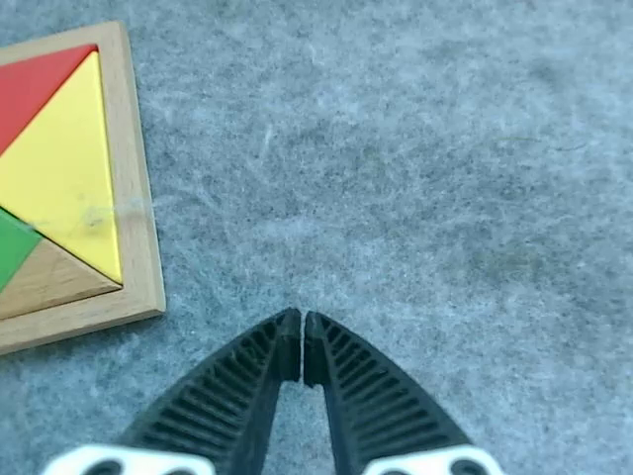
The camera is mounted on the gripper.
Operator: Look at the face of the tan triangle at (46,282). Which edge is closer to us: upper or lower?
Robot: Lower
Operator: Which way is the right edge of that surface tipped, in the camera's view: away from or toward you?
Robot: Toward
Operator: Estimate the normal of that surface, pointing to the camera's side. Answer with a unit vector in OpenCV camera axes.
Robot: (-0.09, -0.27, -0.96)
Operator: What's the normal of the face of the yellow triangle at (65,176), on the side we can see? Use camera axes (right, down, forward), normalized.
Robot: (-0.06, -0.29, -0.95)
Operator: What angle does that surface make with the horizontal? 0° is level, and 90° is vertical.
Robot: 2°
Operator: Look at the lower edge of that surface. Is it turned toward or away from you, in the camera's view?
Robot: Toward
